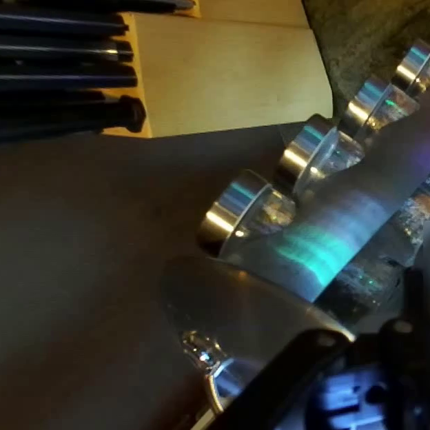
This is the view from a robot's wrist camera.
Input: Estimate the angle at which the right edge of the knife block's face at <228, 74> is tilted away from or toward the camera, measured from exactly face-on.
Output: 40° away
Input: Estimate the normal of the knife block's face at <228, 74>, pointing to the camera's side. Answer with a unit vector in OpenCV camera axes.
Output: (0.62, 0.16, -0.77)
